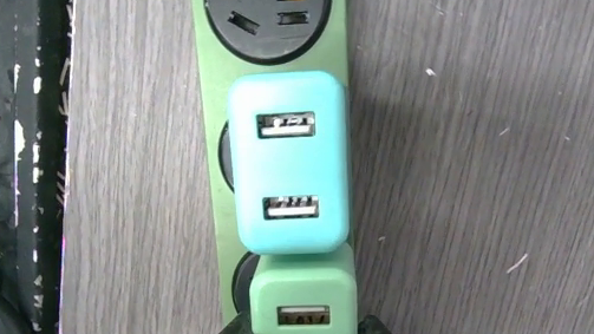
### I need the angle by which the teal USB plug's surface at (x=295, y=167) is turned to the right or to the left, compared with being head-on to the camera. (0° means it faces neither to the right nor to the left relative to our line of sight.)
4° to the left

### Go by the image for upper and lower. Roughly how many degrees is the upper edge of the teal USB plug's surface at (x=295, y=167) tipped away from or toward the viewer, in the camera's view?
4° toward the viewer

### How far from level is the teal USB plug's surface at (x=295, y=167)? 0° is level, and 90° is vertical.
3°

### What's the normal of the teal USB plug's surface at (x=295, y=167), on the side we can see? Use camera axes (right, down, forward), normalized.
x=-0.07, y=0.07, z=-1.00

